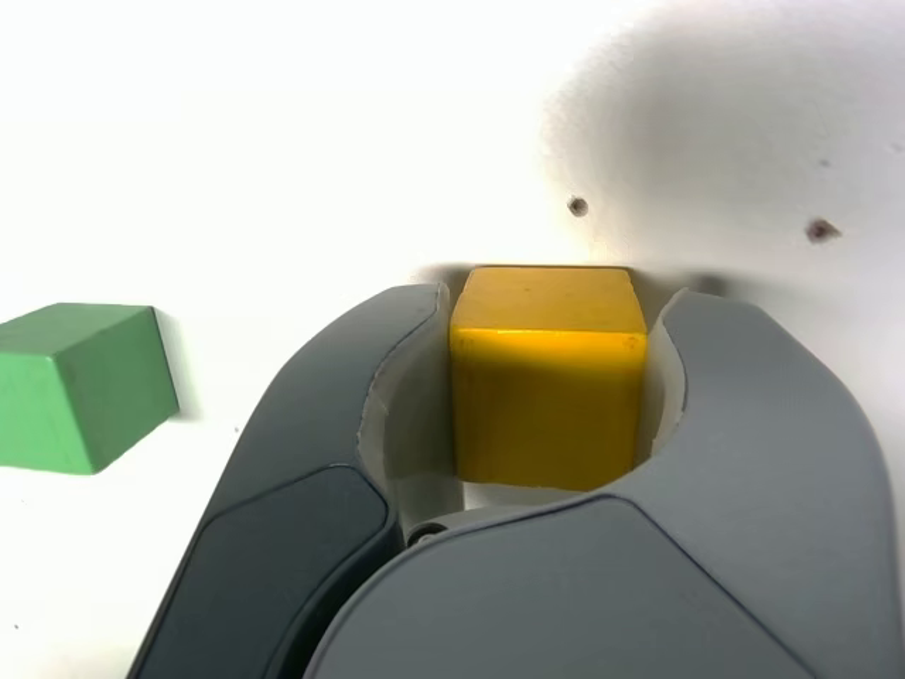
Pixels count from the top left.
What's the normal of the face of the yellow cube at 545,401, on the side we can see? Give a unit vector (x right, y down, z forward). (-0.20, 0.36, -0.91)
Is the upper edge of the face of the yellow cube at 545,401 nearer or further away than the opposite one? nearer
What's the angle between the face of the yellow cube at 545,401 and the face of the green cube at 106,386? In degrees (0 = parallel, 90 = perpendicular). 88 deg
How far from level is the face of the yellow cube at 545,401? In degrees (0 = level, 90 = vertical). 2 deg
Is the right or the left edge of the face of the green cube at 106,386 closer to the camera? left
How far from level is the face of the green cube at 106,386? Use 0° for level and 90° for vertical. 88 deg
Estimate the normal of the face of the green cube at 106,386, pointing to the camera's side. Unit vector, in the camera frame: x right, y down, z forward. (0.97, 0.05, -0.24)
